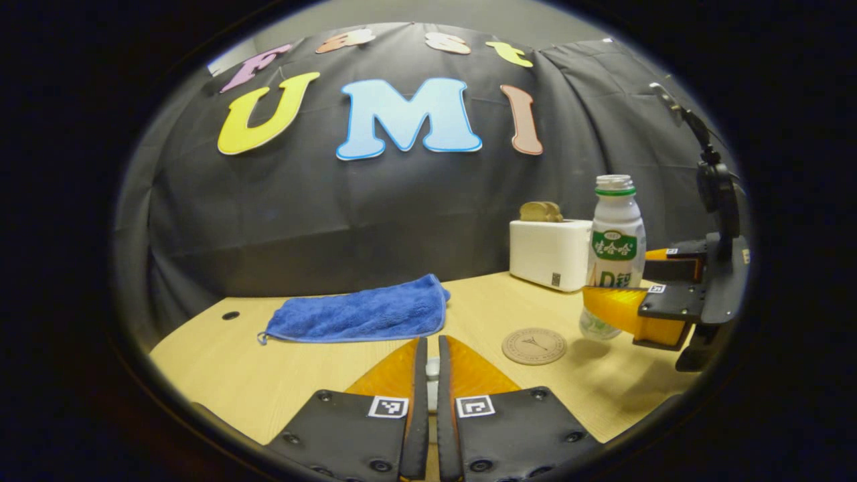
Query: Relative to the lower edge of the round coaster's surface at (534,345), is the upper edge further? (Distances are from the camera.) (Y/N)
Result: Y
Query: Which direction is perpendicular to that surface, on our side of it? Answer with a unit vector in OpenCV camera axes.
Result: (-0.09, -0.99, -0.14)
